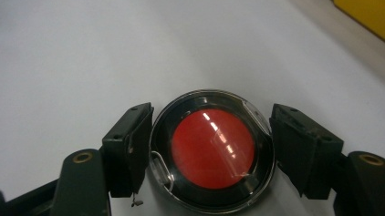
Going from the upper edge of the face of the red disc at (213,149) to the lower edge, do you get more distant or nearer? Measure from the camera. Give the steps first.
Normal (right, down, forward): (-0.03, -0.48, -0.88)
Result: Nearer
